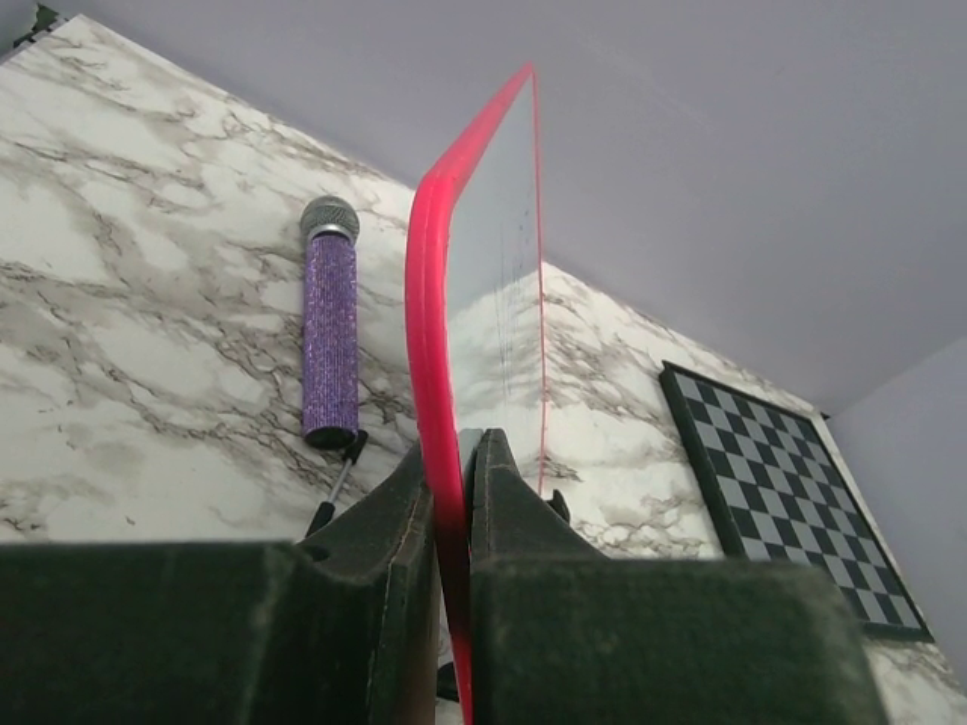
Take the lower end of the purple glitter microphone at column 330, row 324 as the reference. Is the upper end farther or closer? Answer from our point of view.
Farther.

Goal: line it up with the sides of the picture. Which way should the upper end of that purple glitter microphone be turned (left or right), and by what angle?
0 deg.

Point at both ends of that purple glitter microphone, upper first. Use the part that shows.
column 330, row 196 and column 331, row 449

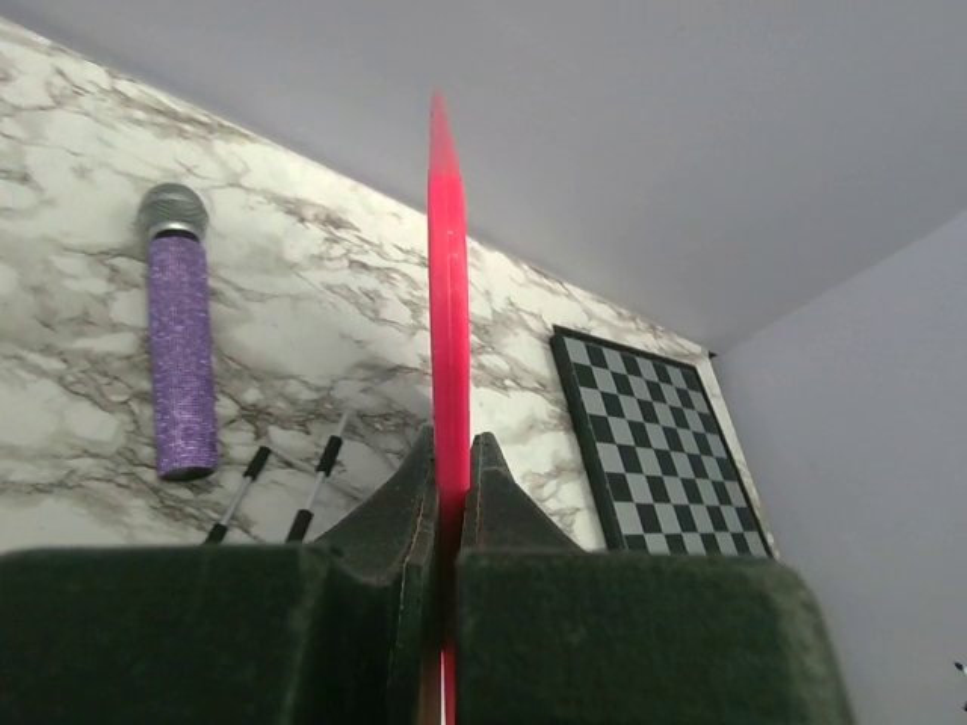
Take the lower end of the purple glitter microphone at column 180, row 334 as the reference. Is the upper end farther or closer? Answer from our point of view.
Farther.

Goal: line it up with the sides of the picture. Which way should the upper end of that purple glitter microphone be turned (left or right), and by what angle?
Turn it right by 4 deg.

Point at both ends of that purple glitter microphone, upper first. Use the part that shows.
column 171, row 183 and column 190, row 480

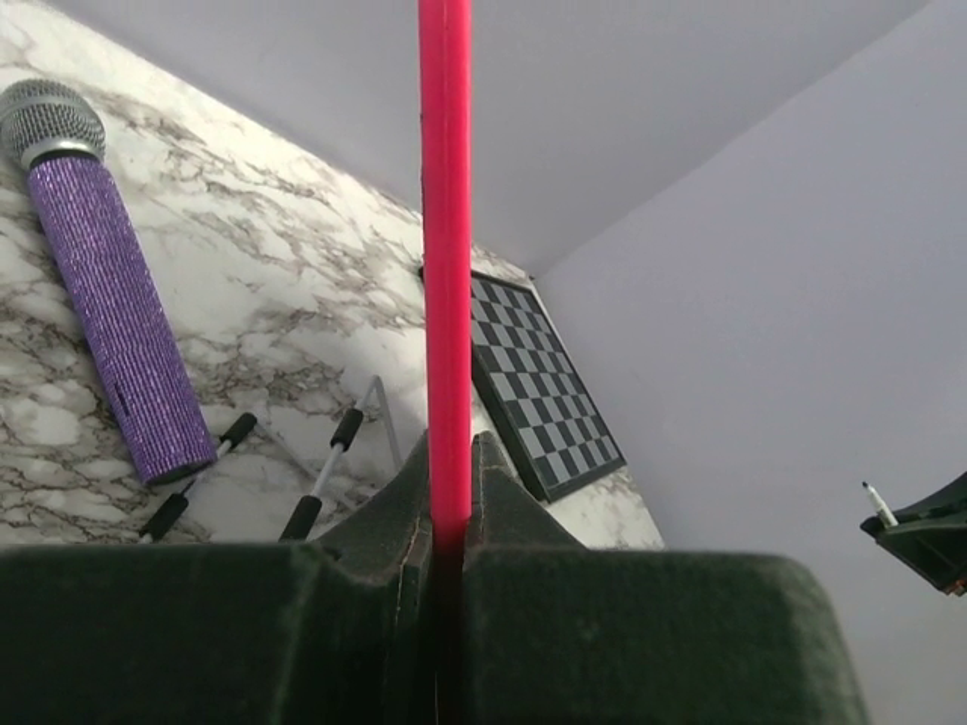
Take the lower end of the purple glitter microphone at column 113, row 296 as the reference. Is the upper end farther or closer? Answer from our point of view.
Farther.

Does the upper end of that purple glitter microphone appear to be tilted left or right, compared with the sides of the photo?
Left.

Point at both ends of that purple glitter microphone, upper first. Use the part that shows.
column 25, row 81 and column 186, row 476

